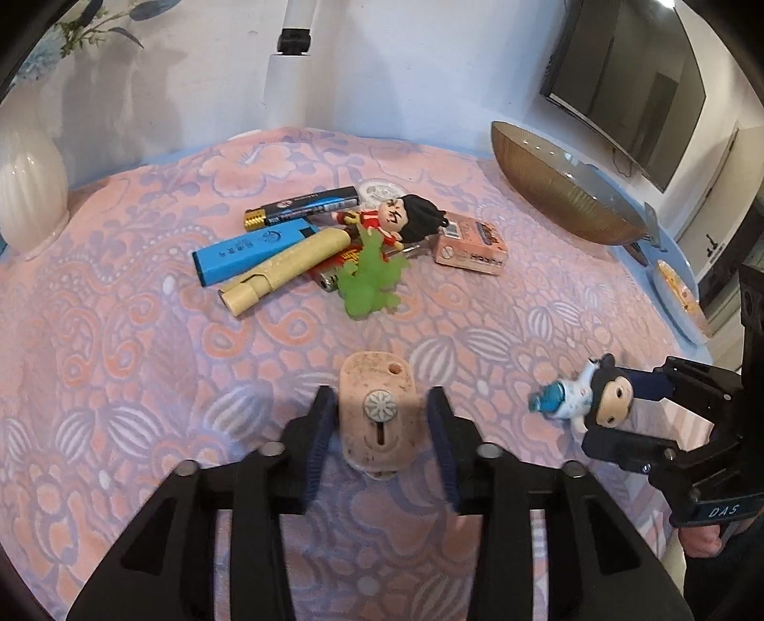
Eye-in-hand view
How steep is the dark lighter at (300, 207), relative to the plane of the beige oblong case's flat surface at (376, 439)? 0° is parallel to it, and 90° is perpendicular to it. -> 12°
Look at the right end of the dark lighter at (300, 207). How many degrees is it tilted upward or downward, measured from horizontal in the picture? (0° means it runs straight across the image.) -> 13° up
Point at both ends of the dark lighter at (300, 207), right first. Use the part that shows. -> (358, 195) and (243, 222)
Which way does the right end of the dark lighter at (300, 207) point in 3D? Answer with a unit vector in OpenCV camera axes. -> (0.95, -0.25, 0.20)
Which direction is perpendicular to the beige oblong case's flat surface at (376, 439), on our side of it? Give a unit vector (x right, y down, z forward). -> (0.26, -0.52, -0.81)
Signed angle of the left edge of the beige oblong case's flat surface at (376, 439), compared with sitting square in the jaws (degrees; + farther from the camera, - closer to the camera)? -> -14
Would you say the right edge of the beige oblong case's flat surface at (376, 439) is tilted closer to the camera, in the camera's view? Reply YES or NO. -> NO
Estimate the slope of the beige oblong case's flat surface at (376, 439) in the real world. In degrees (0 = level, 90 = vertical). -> 6°
